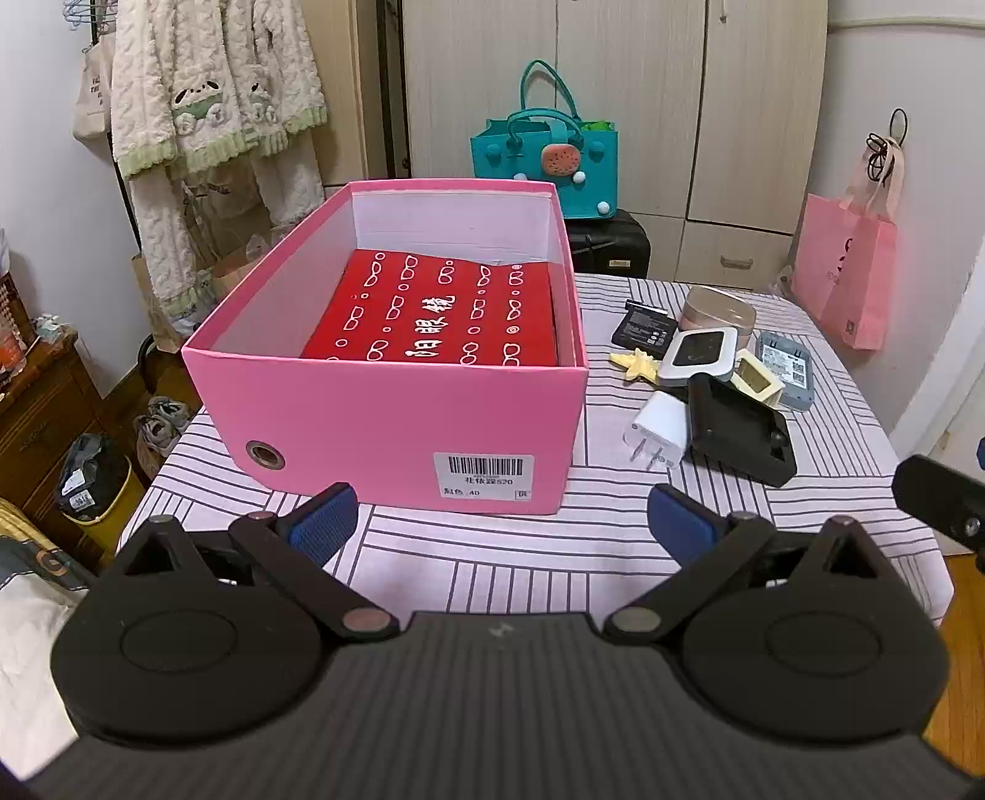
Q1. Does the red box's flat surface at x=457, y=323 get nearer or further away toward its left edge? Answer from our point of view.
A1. further away

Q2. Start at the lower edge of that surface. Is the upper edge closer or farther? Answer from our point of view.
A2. farther

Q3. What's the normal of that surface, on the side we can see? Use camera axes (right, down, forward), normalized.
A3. x=-0.11, y=-0.75, z=-0.65

